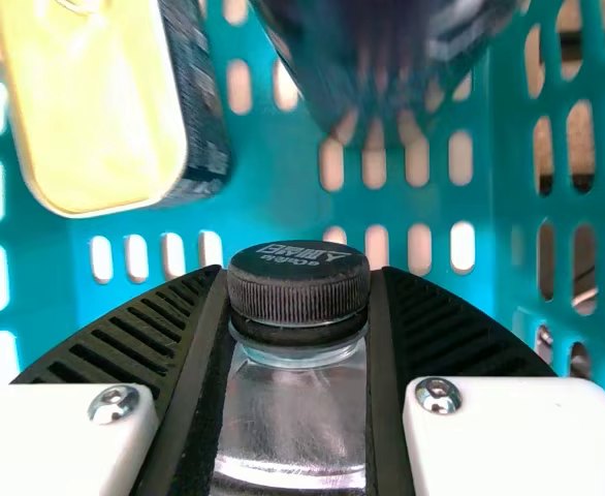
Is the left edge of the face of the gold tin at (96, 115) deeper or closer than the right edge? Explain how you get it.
Normal (right, down, forward): [-0.14, 0.08, -0.99]
Result: deeper
